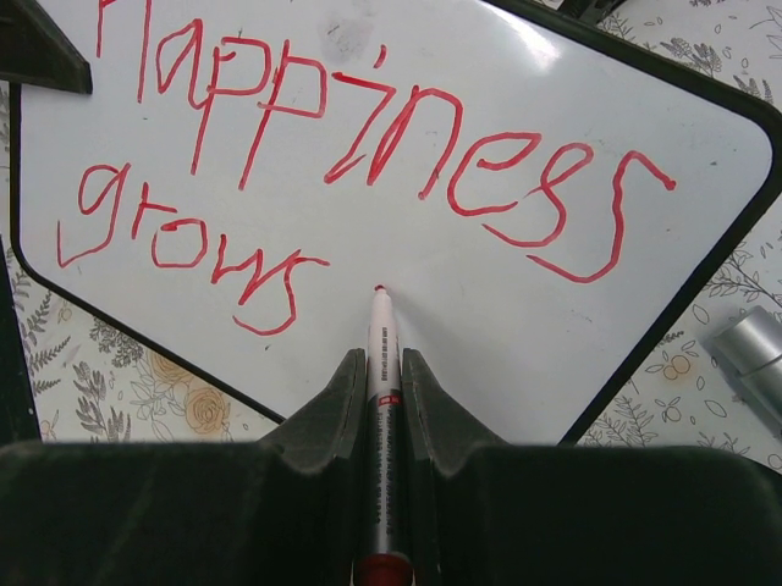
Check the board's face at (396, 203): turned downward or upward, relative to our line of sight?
Down.
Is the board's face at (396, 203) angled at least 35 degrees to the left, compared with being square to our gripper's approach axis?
No.
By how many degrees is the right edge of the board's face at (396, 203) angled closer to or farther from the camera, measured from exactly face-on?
17 degrees closer.
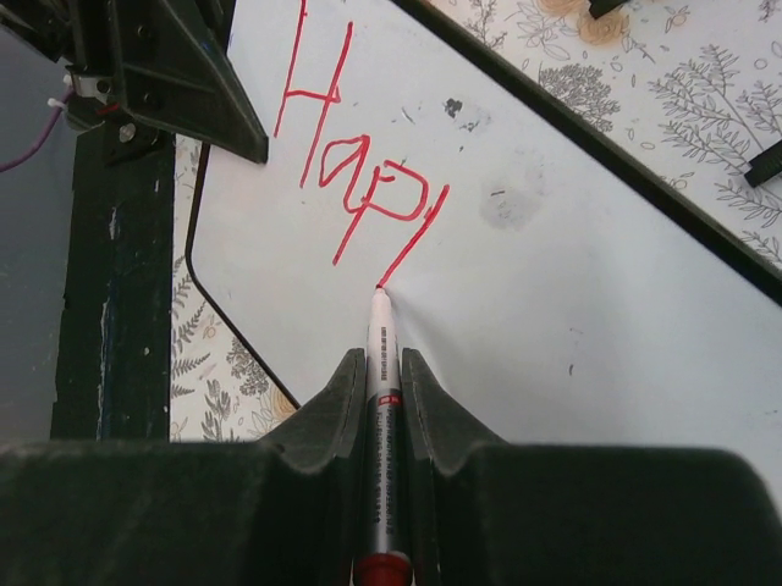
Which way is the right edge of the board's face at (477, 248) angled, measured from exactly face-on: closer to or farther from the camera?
Closer.
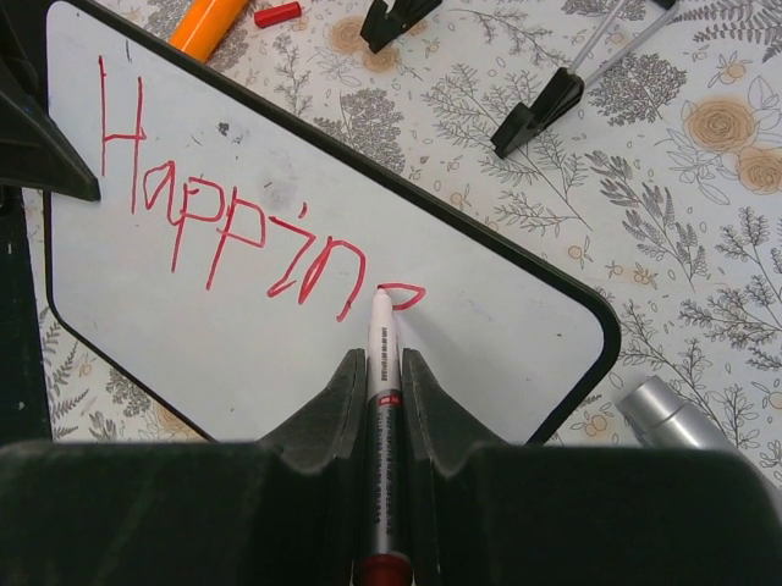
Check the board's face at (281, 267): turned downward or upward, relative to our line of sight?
Down.
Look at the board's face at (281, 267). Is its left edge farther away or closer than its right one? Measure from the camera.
Farther away.
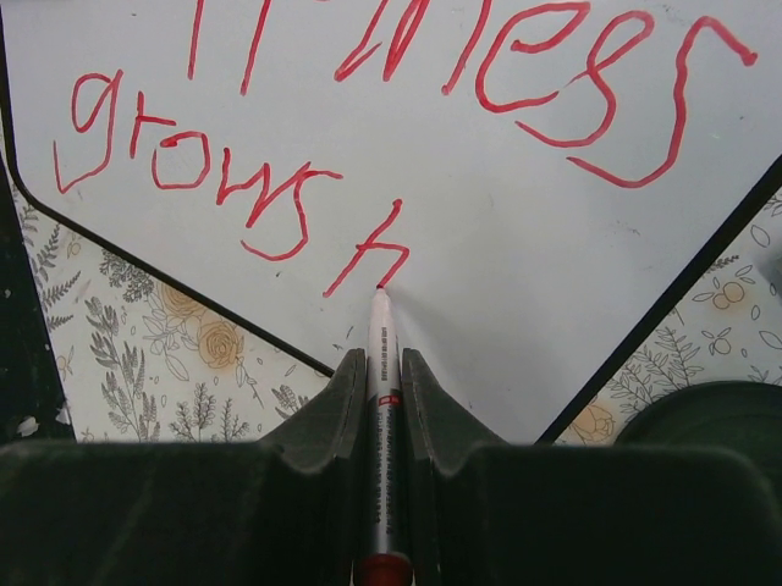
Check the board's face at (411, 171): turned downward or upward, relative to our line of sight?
Down.
